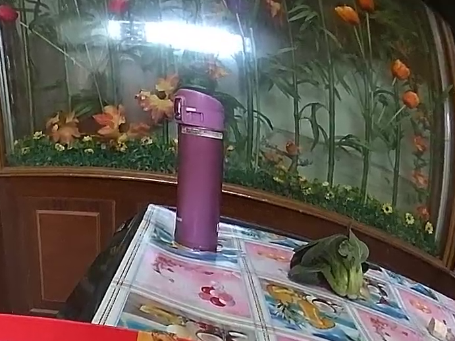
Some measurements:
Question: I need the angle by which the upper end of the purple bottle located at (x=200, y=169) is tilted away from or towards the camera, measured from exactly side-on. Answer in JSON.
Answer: {"direction": "towards", "degrees": 6}

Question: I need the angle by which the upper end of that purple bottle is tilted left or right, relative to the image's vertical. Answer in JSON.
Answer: {"direction": "right", "degrees": 1}

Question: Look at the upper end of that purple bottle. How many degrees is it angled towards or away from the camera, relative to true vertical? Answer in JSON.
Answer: {"direction": "towards", "degrees": 1}

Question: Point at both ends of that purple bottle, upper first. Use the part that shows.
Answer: (x=199, y=90) and (x=196, y=249)

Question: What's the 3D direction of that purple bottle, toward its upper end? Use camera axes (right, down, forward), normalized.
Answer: x=0.12, y=-0.99, z=-0.09

